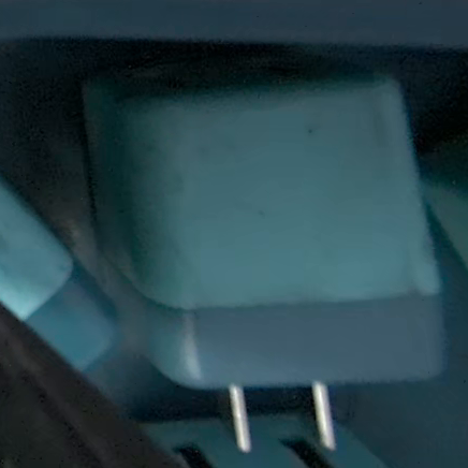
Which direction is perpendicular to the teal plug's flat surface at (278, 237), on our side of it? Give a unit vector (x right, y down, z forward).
(0.46, 0.31, -0.83)
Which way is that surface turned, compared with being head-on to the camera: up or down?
down
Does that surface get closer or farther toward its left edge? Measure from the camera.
closer
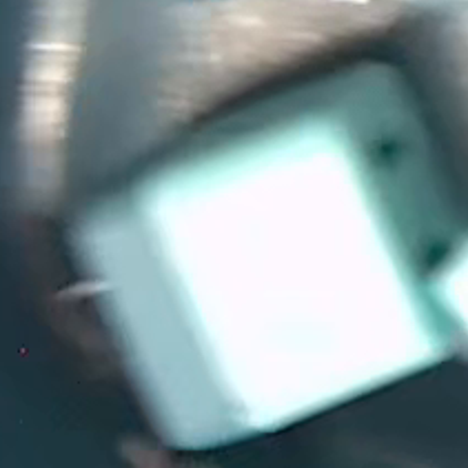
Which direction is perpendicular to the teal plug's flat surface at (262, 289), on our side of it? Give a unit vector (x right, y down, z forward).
(-0.36, 0.43, -0.83)
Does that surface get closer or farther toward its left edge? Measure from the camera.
farther
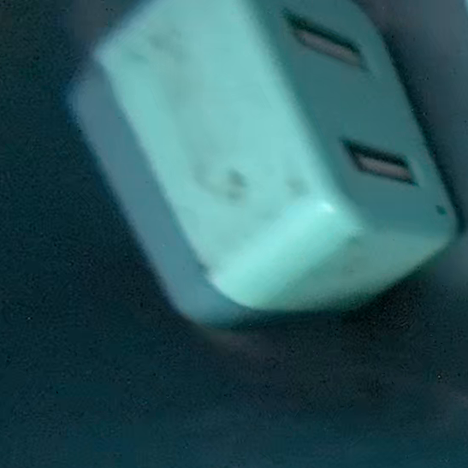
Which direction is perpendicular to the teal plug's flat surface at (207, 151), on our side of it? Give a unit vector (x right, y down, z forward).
(-0.84, 0.00, -0.54)
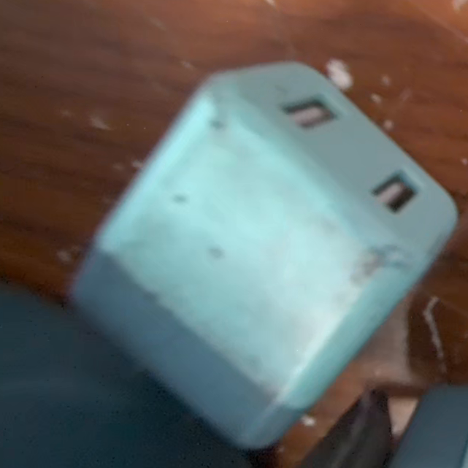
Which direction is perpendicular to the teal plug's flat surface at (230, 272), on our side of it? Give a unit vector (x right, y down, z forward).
(-0.56, 0.39, -0.73)
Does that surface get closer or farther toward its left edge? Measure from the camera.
farther
